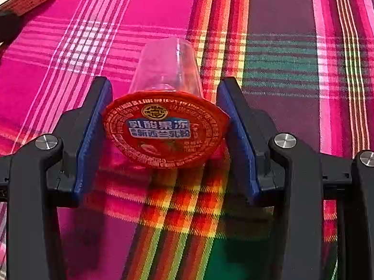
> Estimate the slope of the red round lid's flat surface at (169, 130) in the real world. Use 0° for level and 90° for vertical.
60°
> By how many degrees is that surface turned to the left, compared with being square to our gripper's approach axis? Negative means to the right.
6
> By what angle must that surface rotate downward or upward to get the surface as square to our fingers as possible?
Turn it up by 5°
